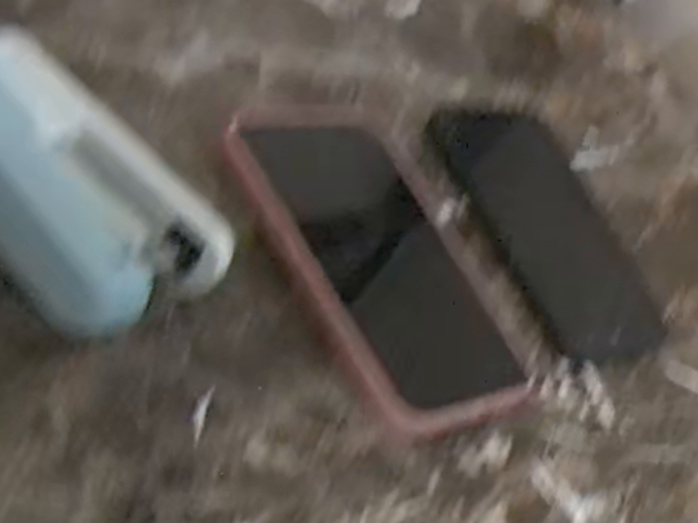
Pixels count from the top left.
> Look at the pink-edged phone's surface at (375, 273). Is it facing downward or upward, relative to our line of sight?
up
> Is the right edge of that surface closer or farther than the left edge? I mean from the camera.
farther
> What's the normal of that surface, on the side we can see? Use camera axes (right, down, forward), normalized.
[0.46, -0.58, -0.67]
